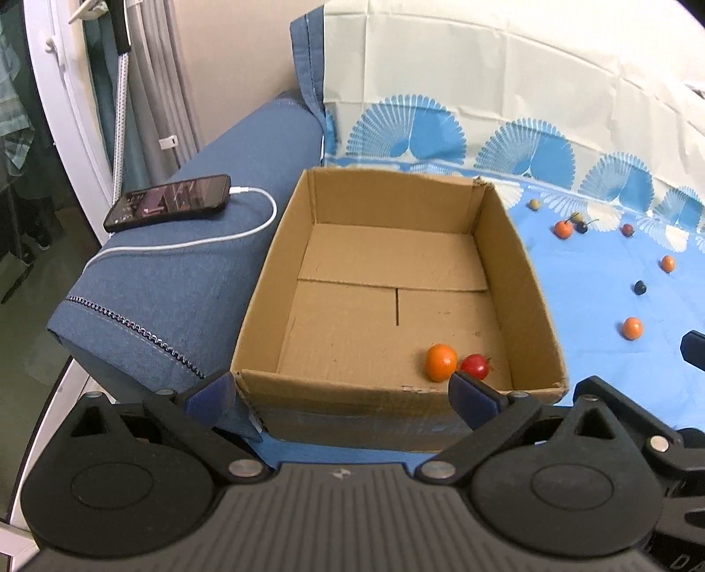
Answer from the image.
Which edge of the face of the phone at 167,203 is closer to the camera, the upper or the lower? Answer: lower
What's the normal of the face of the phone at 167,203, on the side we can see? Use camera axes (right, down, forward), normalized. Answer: (0.06, -0.66, -0.75)
